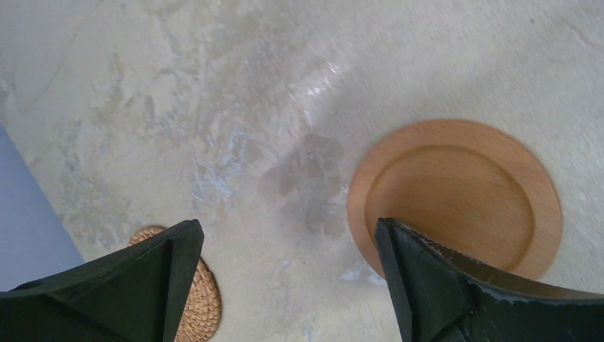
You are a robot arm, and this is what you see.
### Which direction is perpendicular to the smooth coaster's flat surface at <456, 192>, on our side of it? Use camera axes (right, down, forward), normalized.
[-0.47, 0.19, -0.86]

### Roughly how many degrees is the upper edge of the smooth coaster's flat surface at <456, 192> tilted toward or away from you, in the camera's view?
toward by 15 deg

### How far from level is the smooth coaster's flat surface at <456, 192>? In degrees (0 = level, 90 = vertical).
2 deg

